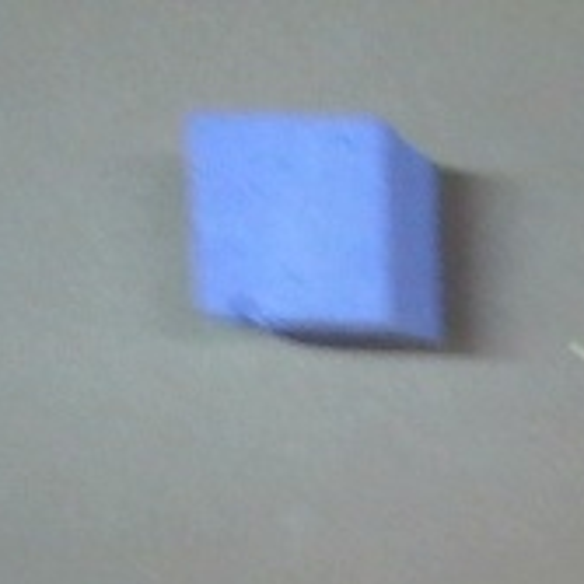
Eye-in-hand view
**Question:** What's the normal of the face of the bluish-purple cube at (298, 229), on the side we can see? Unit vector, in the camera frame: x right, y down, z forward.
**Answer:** (-0.35, -0.09, -0.93)

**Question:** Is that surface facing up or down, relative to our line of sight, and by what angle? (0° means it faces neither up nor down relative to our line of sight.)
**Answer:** Up by 8°.

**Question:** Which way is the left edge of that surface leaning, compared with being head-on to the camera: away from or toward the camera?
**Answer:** Away.

